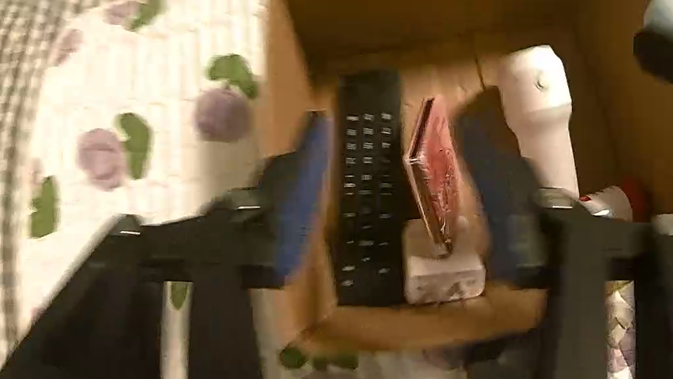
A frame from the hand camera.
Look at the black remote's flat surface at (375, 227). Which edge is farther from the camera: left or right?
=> Left
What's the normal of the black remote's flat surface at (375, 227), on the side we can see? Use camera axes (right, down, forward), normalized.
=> (-0.26, -0.07, -0.96)
